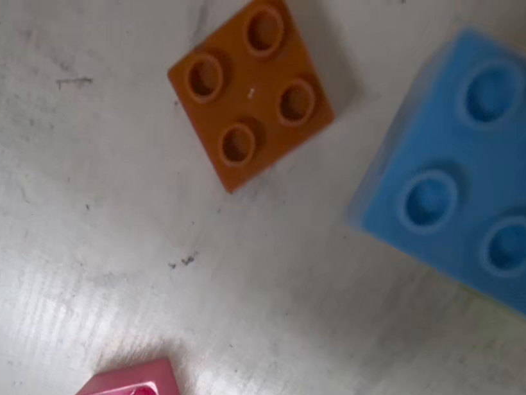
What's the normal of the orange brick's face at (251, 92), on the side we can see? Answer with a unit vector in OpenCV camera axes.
(0.06, -0.05, -1.00)
